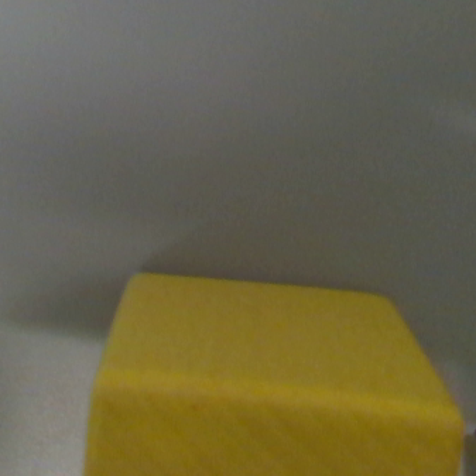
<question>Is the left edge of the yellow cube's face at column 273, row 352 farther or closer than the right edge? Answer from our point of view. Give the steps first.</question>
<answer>Normal (right, down, forward): x=0.10, y=-0.96, z=-0.26
Result: Closer</answer>
